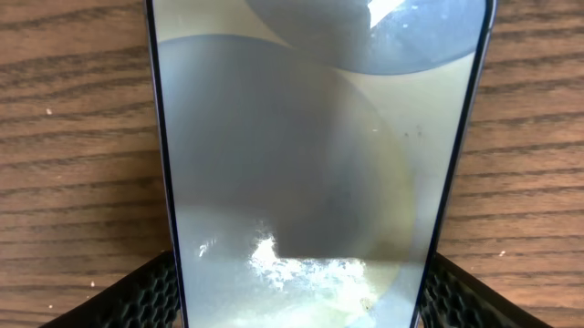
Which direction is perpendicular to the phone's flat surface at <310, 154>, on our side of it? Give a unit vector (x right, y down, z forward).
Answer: x=-0.01, y=0.34, z=-0.94
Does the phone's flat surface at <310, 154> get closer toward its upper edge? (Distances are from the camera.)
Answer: yep
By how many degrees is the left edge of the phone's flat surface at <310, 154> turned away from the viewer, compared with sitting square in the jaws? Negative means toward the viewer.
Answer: 0
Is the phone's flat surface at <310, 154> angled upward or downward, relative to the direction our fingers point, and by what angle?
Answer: 6 degrees up
